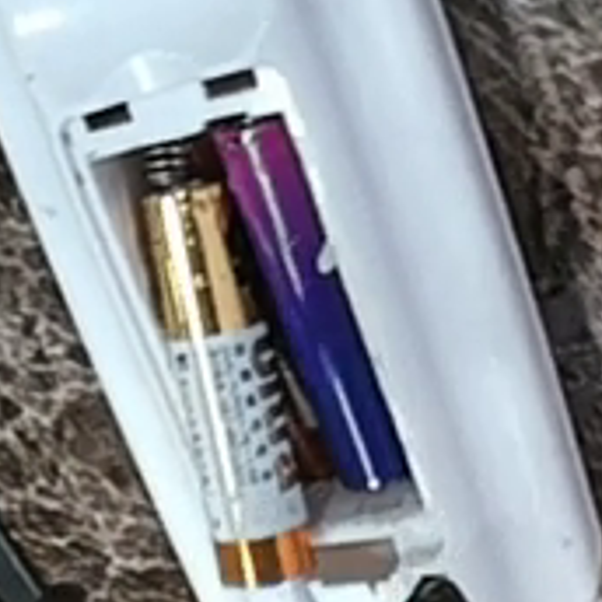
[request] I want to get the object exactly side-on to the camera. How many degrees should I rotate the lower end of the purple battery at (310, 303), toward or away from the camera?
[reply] Turn it toward the camera by 20 degrees.
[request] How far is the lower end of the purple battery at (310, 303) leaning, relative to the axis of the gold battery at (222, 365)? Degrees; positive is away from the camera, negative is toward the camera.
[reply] 10
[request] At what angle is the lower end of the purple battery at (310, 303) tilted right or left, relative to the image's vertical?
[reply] Right by 20 degrees.
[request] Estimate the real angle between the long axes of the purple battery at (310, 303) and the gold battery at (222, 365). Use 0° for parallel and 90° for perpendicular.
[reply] 12 degrees.
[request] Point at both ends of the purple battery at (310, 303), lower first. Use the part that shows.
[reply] (379, 487) and (242, 119)
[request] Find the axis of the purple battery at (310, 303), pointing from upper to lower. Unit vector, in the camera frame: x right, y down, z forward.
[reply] (0.33, 0.89, 0.32)
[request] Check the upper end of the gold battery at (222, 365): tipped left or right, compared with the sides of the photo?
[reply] Left.
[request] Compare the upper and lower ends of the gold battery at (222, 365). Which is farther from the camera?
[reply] Lower.
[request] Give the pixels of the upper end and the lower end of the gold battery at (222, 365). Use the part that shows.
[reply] (168, 146) and (278, 584)
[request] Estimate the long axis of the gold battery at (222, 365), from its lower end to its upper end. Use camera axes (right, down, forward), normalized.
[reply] (-0.23, -0.96, -0.15)
